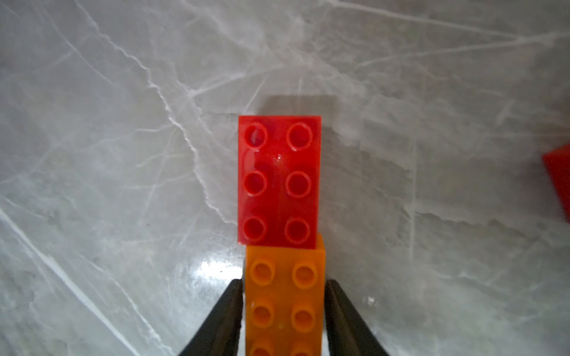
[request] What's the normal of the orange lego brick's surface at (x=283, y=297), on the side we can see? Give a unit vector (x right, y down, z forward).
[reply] (0.00, 0.08, -1.00)
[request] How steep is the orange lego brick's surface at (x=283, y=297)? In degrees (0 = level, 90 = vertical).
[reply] 5°
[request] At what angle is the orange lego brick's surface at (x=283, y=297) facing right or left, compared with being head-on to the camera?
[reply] 0°
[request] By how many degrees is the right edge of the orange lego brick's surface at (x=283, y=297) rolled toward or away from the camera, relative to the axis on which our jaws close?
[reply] 0°
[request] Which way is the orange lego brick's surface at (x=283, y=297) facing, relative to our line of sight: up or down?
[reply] down
